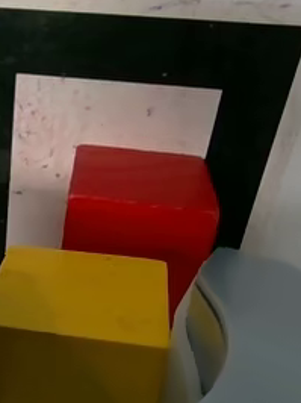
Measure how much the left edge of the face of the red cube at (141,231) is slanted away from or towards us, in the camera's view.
3° towards us.
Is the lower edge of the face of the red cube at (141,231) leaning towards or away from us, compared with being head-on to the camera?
Away from us.
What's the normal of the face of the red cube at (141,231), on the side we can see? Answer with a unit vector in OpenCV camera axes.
x=0.06, y=0.33, z=-0.94
